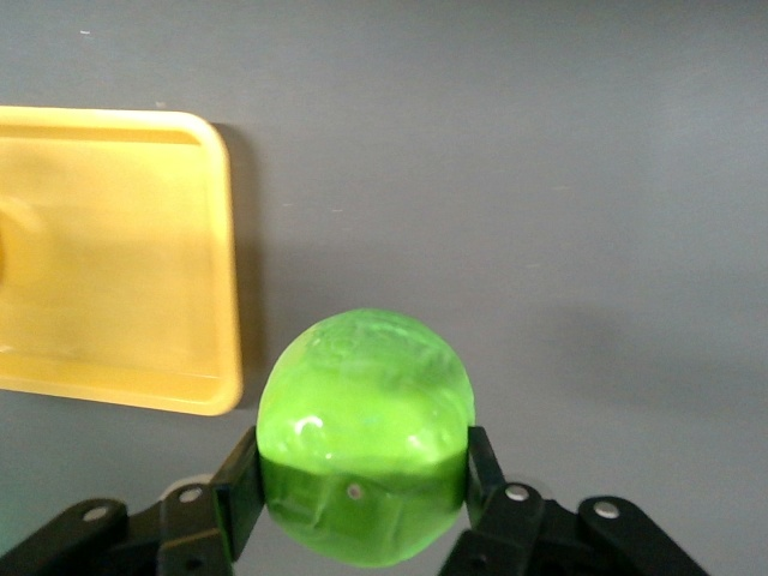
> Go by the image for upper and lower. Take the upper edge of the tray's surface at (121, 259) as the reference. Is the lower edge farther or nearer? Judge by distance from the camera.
Farther.
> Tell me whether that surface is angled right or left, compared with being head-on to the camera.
Left.
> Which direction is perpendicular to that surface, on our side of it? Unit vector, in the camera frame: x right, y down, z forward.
x=-0.15, y=0.26, z=-0.95
